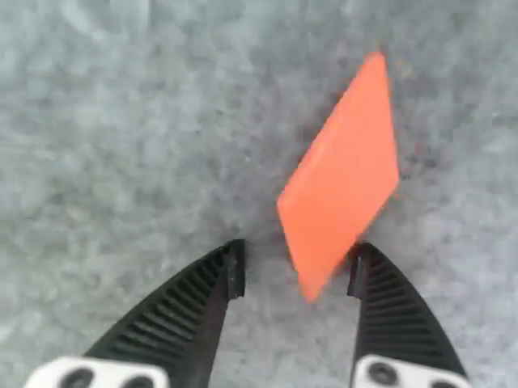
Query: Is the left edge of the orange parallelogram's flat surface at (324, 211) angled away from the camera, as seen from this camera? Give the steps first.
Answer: Normal (right, down, forward): [0.24, 0.35, -0.90]
Result: No
